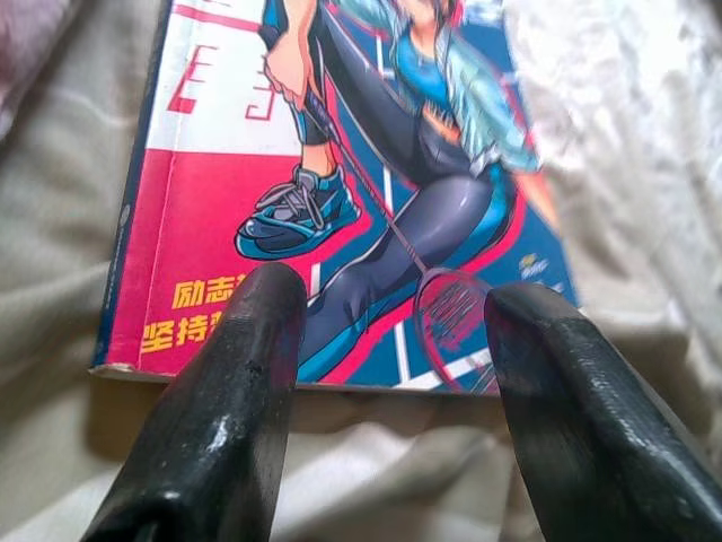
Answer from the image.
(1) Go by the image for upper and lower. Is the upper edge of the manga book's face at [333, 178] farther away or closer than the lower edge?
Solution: Farther away
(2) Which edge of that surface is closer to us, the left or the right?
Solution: The left edge
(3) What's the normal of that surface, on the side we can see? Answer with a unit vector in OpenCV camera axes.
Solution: (0.53, -0.31, -0.79)
